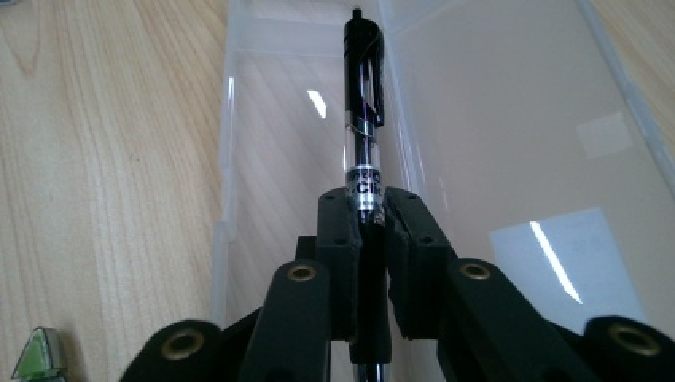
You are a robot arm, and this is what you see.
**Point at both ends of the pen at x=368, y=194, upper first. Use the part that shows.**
x=361, y=8 and x=375, y=381

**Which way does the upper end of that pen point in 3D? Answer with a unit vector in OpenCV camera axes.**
x=-0.01, y=-0.95, z=0.31

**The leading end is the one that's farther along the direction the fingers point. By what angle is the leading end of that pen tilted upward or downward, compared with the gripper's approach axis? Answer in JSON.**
{"direction": "up", "degrees": 55}

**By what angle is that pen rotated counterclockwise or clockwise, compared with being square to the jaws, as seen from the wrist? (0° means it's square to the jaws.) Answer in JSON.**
{"direction": "CCW", "degrees": 1}

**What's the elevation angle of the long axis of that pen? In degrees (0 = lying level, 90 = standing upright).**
5°

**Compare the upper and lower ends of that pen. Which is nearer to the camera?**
the lower end

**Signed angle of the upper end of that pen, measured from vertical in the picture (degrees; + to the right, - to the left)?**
-2

